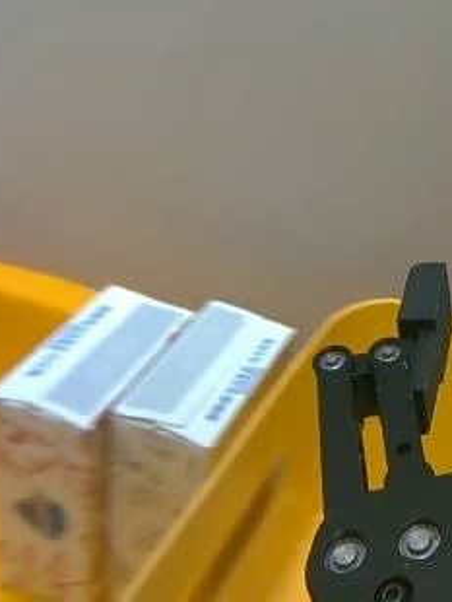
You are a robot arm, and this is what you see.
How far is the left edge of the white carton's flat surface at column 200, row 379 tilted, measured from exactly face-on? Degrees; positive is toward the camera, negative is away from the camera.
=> 2
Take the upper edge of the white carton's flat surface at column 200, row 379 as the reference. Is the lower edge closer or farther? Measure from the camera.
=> closer
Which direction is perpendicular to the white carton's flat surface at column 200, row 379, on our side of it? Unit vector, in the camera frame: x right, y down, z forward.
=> (0.05, -0.74, -0.67)
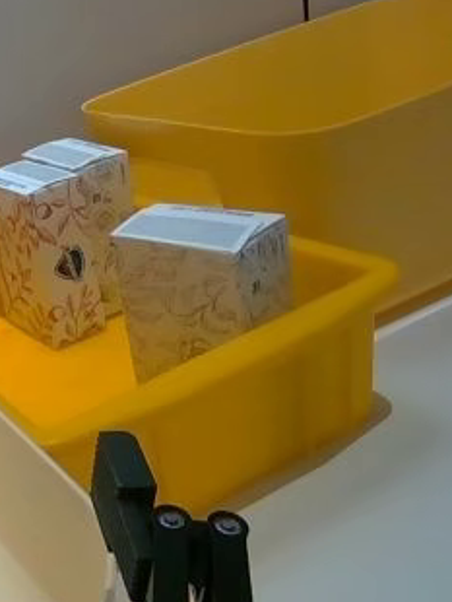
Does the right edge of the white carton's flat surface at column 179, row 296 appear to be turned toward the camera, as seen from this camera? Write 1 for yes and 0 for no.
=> 1
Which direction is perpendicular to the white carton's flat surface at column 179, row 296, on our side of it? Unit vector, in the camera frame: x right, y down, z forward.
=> (-0.54, 0.47, -0.70)
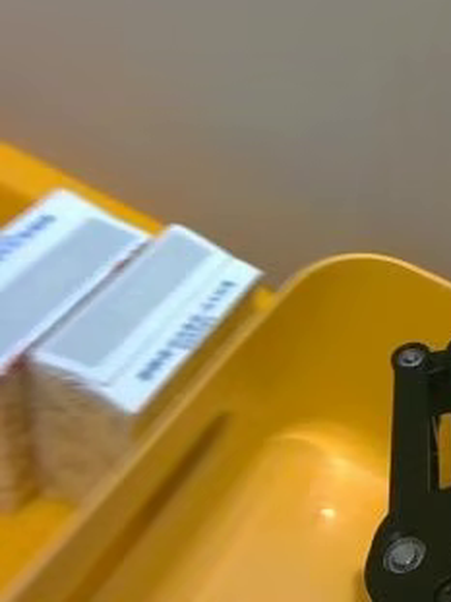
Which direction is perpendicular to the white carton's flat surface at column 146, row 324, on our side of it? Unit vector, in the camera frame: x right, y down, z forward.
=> (0.07, -0.53, -0.85)
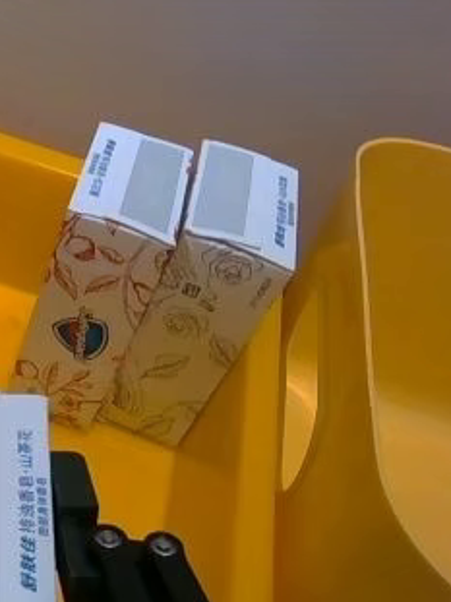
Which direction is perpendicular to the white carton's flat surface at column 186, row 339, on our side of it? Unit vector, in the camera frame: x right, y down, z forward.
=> (-0.07, 0.64, -0.77)
